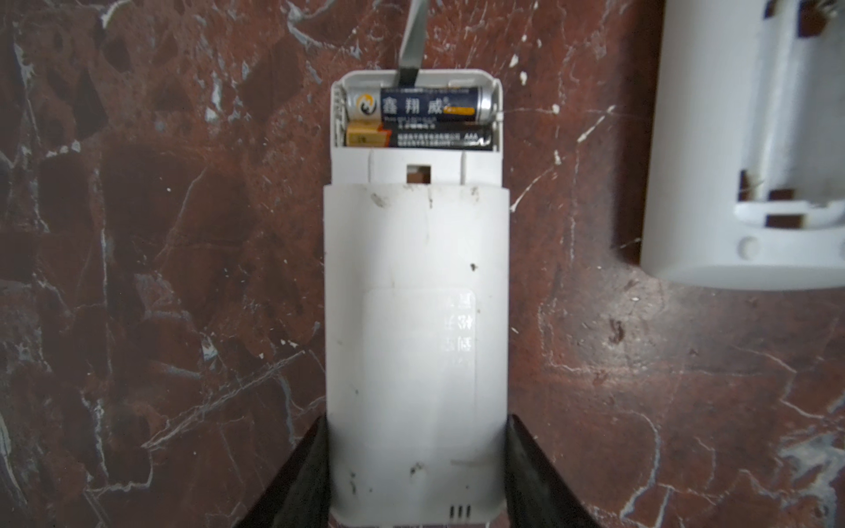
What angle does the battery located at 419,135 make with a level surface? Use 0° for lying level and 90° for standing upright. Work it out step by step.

Ends: right 493,138; left 345,133
Axis, left to right (right, down, forward): (1.00, 0.02, 0.04)
Up: (-0.24, 0.18, -0.95)
Result: 16°

